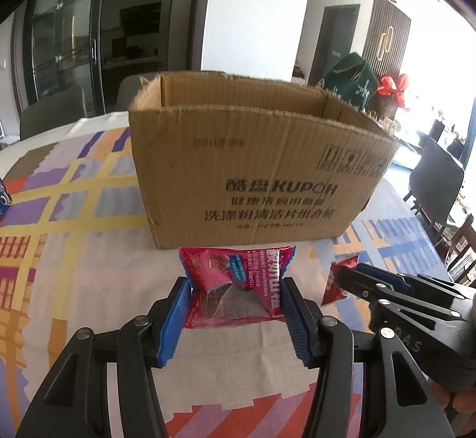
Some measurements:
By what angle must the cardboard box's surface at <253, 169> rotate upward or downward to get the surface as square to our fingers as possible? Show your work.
Normal (right, down, forward): x=0.15, y=0.76, z=-0.63
Fingers: x=-0.03, y=-0.22, z=0.98
Result: turn it 37 deg up
